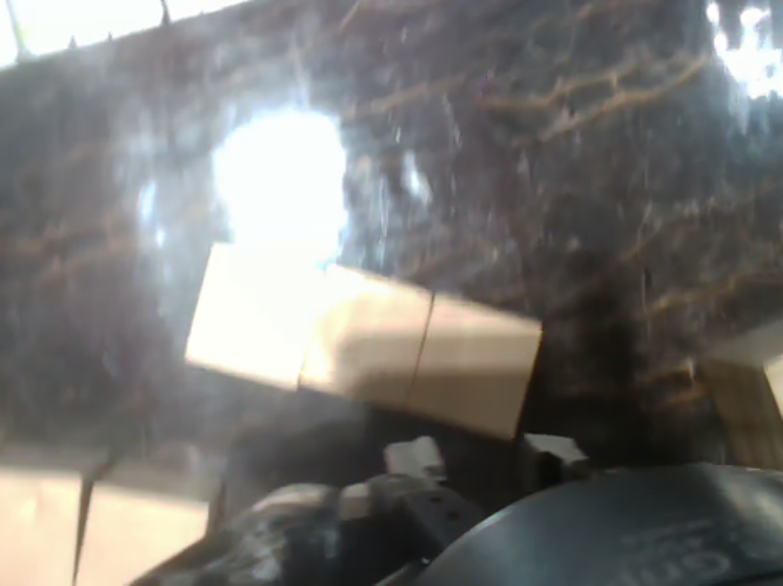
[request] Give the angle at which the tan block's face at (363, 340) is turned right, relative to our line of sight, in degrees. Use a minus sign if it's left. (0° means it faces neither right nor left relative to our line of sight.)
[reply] 2
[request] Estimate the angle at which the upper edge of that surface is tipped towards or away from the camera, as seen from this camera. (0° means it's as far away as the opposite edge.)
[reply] 7° towards.
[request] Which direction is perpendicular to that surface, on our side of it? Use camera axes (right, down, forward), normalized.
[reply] (0.08, 0.05, -1.00)
